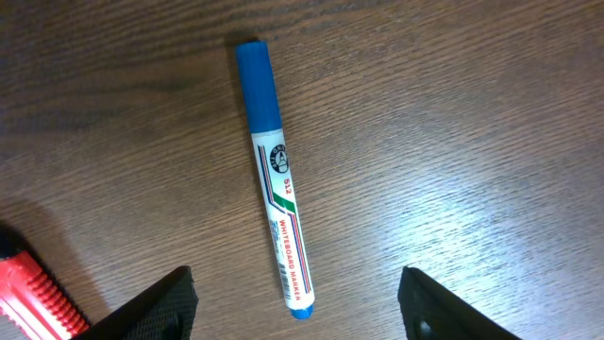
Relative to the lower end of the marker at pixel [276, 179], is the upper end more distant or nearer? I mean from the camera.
nearer
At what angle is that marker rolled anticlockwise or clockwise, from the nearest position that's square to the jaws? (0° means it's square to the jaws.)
11 deg anticlockwise
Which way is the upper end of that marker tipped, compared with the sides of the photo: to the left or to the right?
left
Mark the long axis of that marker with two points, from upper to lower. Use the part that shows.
[248, 42] and [305, 319]
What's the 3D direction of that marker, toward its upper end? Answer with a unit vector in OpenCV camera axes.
(-0.18, -0.96, -0.22)
